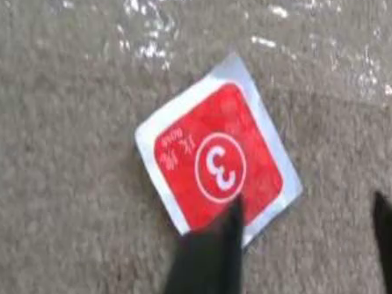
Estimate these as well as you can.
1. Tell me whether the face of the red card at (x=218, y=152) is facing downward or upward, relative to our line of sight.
upward
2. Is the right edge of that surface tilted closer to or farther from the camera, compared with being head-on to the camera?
farther from the camera
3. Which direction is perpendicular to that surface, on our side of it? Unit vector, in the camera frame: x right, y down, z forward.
[0.24, -0.18, -0.95]
